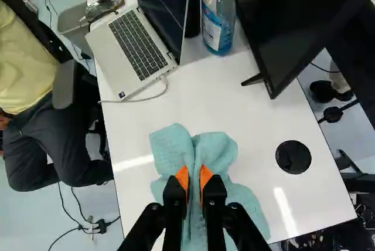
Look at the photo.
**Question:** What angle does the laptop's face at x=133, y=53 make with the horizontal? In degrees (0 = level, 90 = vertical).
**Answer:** 1 degree.

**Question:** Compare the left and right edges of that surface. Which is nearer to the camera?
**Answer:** Right.

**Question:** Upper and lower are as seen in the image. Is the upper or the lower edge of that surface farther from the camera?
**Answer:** Upper.

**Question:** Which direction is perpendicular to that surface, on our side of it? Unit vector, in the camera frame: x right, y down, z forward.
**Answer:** [-0.15, -0.30, -0.94]

